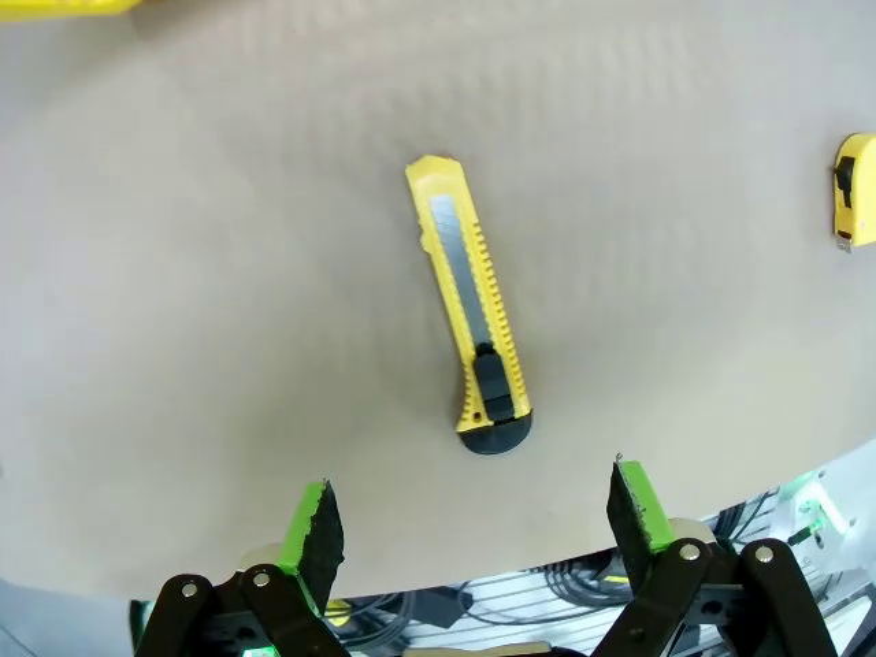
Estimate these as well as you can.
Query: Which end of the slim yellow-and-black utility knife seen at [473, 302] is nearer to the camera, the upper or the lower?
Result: Upper.
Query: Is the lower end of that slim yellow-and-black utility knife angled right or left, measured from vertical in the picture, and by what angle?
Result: 15 degrees right.
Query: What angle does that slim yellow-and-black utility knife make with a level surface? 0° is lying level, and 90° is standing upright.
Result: 3 degrees.
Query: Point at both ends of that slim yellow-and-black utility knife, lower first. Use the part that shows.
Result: [511, 450] and [432, 154]
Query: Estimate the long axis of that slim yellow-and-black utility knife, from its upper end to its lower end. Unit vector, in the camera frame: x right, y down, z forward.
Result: x=0.27, y=0.91, z=0.31
